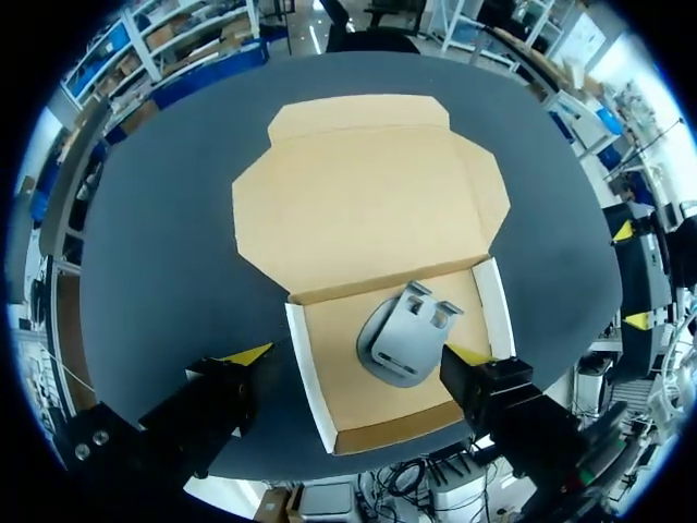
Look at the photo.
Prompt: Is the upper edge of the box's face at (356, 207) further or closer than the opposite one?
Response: further

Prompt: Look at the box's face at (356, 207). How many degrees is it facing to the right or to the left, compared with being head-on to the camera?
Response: right by 5°

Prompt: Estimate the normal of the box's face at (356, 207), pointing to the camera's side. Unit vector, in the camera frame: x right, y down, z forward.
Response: x=0.05, y=-0.08, z=-1.00

